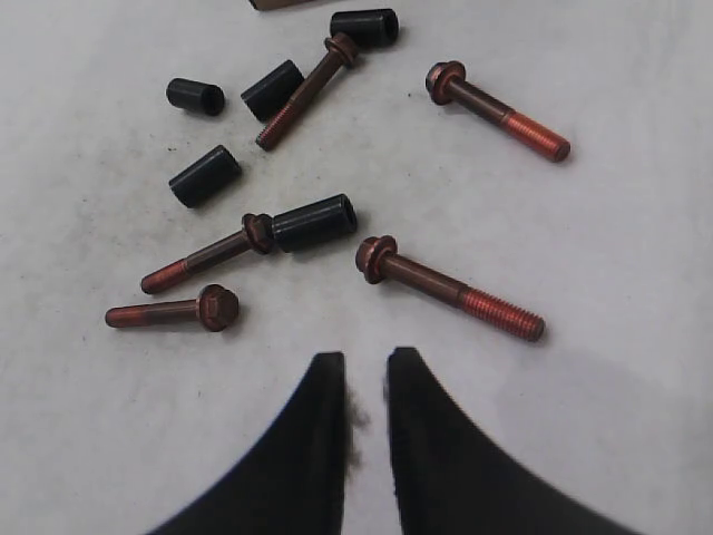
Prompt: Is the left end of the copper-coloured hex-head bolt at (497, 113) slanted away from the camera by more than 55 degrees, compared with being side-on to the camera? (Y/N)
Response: N

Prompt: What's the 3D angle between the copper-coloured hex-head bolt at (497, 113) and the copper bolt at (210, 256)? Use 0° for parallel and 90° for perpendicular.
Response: 64 degrees

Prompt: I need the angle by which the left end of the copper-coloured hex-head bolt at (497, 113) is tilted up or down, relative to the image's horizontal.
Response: Up by 33 degrees

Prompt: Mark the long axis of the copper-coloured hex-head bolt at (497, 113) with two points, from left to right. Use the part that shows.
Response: (430, 70) and (566, 157)

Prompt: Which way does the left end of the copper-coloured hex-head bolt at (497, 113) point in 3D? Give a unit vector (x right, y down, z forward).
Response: [-0.58, -0.62, 0.53]

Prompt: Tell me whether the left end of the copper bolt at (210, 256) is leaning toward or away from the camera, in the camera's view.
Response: Away

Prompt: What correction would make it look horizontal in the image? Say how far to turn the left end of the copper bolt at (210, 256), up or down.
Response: Turn it up by 26 degrees

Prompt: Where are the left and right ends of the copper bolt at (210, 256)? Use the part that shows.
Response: (142, 290) and (274, 225)

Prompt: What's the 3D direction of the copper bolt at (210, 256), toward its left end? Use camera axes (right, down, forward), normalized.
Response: [-0.86, 0.38, 0.33]

